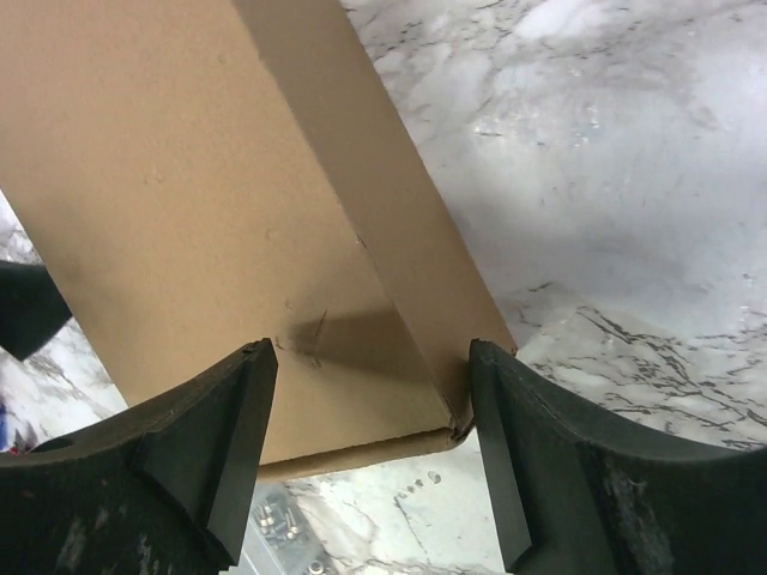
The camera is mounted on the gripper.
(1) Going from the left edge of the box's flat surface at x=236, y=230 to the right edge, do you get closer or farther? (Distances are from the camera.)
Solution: Closer
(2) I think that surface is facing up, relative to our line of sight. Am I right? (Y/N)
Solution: N
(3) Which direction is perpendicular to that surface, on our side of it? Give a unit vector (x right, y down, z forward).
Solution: (-0.48, 0.30, -0.83)
